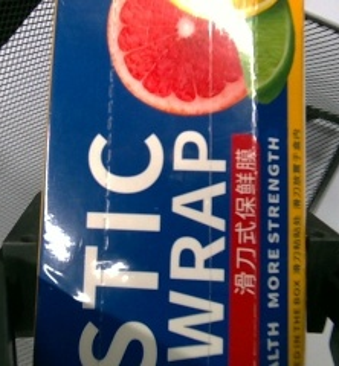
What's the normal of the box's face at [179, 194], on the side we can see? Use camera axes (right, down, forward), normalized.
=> x=0.06, y=-0.09, z=-0.99
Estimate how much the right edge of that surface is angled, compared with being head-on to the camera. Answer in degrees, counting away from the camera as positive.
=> 5
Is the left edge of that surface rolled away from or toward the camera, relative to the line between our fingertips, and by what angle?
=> away by 4°
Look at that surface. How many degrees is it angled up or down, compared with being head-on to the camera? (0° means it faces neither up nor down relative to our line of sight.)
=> up by 3°
